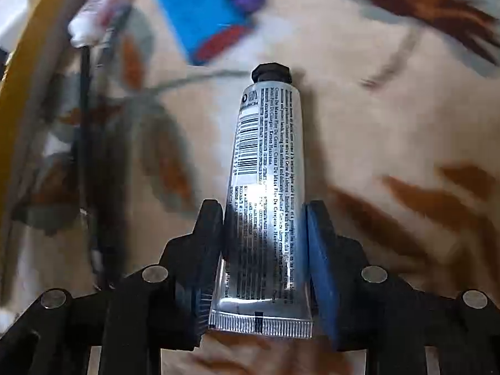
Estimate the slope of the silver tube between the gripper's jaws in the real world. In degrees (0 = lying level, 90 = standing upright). 4 deg
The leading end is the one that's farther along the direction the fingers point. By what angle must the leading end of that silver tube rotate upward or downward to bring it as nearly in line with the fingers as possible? turn it down by 52 deg
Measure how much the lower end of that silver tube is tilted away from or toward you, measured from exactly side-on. toward by 14 deg
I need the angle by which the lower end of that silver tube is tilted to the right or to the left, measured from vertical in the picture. left by 3 deg
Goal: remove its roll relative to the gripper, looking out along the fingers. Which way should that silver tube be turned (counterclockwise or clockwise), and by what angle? turn it CCW by 3 deg
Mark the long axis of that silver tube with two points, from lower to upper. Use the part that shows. (259, 337) and (271, 63)
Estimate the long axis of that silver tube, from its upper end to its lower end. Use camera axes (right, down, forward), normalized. x=-0.06, y=0.97, z=-0.24
